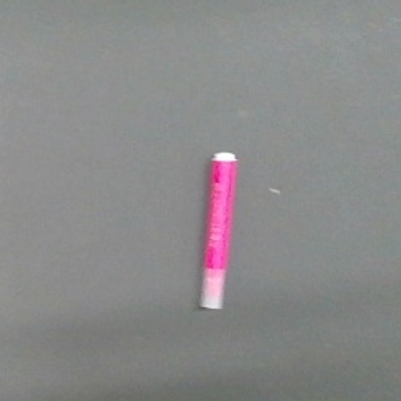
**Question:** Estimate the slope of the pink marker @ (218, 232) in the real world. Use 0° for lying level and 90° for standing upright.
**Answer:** 1 degree.

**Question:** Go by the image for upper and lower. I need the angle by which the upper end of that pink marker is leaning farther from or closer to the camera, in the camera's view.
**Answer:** Closer by 6 degrees.

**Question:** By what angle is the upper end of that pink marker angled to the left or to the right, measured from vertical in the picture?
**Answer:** Right by 5 degrees.

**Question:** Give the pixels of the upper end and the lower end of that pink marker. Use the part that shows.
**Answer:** (226, 153) and (211, 308)

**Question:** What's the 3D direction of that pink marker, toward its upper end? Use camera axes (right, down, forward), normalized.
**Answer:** [0.04, -1.00, -0.06]

